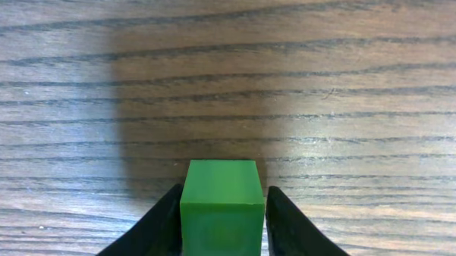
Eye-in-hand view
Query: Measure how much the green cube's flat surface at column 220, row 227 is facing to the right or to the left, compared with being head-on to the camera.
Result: 1° left
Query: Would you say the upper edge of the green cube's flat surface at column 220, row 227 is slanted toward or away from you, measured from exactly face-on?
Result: Toward
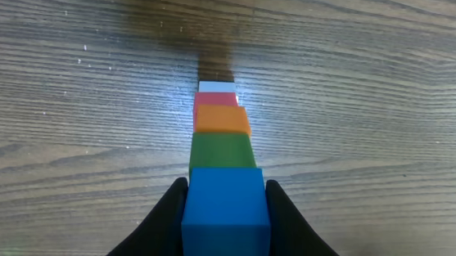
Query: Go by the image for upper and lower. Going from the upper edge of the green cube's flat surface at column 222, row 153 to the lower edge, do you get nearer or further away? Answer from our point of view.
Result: Nearer
